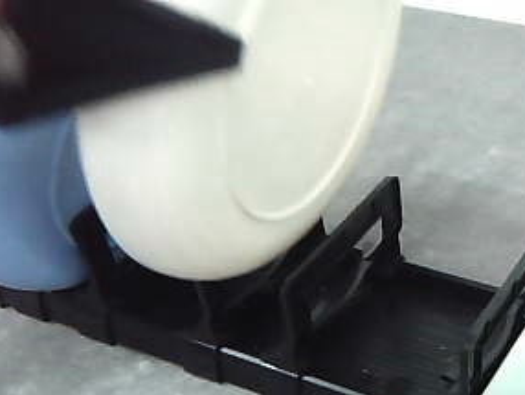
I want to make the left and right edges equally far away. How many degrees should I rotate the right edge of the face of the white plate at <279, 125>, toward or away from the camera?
turn it 41 deg toward the camera
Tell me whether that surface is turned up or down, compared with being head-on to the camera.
down
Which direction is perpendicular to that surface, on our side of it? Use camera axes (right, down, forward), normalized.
x=0.62, y=0.33, z=-0.72
